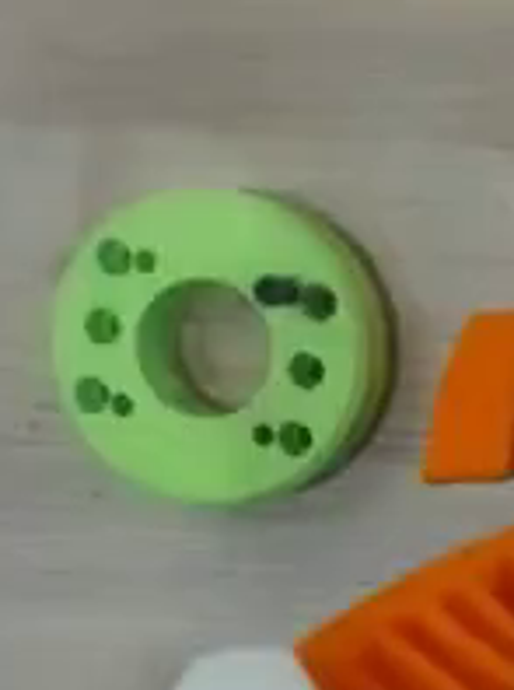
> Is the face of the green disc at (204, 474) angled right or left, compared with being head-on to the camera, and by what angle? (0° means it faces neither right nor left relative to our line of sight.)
left by 28 deg
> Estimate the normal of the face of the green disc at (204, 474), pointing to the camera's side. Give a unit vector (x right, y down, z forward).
[-0.44, 0.01, -0.90]
